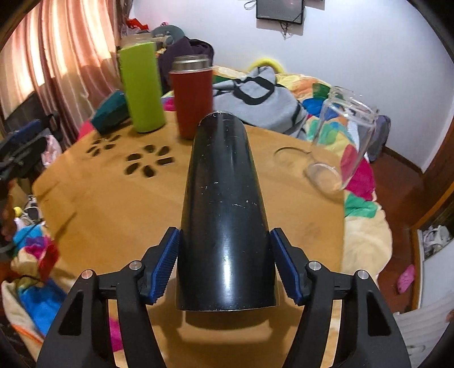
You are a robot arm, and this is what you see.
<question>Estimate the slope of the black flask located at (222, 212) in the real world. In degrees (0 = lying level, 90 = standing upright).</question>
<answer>4°</answer>
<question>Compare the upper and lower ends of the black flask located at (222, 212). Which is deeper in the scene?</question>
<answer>upper</answer>
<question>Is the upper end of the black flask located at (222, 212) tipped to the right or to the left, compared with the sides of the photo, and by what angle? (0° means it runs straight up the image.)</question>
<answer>left by 5°</answer>
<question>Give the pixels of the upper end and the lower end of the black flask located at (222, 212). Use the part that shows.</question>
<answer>(215, 111) and (231, 311)</answer>
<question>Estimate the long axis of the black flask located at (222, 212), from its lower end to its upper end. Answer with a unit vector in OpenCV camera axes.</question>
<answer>(-0.08, -0.76, 0.64)</answer>
